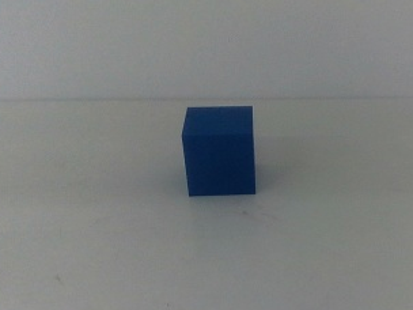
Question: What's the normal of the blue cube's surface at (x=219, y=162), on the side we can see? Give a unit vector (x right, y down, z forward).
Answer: (-0.03, 0.50, -0.86)

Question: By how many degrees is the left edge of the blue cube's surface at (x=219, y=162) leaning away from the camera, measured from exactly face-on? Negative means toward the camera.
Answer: 1

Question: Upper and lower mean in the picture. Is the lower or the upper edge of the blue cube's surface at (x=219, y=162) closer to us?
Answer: upper

